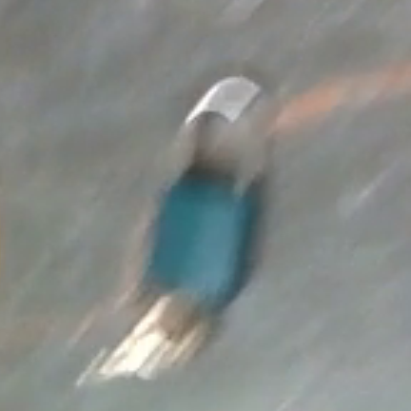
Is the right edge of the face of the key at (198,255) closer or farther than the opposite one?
closer
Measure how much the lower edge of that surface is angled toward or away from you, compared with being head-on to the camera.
9° away
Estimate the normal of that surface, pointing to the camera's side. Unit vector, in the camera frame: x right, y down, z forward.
(-0.50, 0.11, -0.86)
